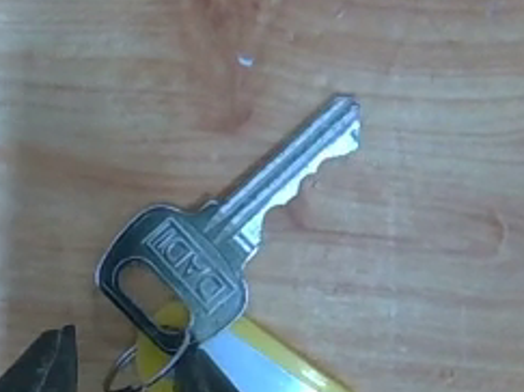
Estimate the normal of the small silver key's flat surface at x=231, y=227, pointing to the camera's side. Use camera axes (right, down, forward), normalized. [0.15, 0.16, -0.98]
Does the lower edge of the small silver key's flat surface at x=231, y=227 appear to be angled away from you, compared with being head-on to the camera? yes
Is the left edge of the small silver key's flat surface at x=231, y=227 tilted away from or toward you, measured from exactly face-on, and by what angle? toward by 7°
